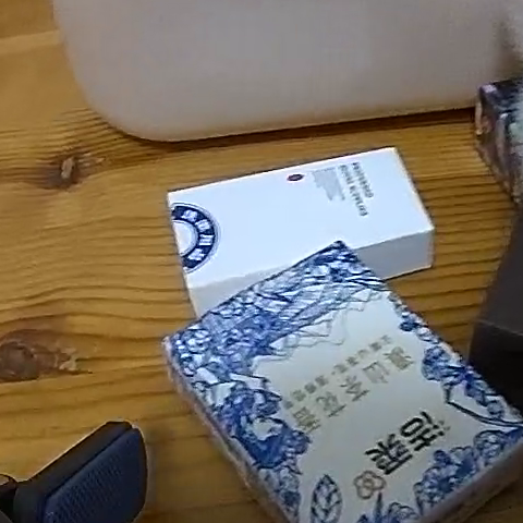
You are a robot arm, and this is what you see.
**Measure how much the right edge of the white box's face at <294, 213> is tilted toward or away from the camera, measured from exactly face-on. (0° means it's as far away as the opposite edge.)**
4 deg toward the camera.

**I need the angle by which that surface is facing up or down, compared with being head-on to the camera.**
44 deg up.

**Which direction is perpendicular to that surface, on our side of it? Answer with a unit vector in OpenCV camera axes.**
[-0.09, -0.65, -0.76]

